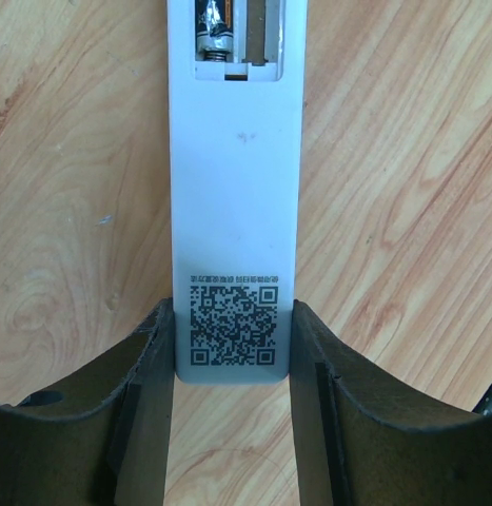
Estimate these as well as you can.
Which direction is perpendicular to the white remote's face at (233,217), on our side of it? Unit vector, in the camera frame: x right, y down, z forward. (0.09, 0.22, -0.97)
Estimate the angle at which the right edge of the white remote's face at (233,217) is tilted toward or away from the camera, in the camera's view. Away by 4 degrees.
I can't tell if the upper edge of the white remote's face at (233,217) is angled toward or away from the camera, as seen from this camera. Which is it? Toward.
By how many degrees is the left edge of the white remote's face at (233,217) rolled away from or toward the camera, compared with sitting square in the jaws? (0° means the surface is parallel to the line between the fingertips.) Toward by 4 degrees.
